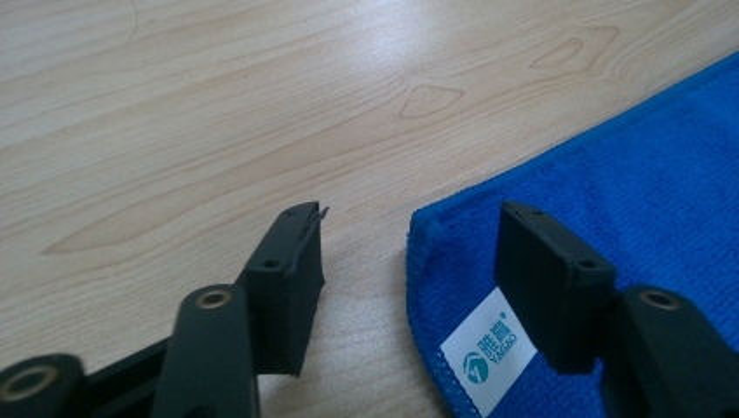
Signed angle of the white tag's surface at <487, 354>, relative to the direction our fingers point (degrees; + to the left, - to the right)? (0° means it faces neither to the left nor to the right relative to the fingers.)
-2
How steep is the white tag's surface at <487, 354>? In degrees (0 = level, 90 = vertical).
3 degrees
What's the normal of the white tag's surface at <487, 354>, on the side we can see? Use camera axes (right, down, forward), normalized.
(0.02, -0.45, -0.89)
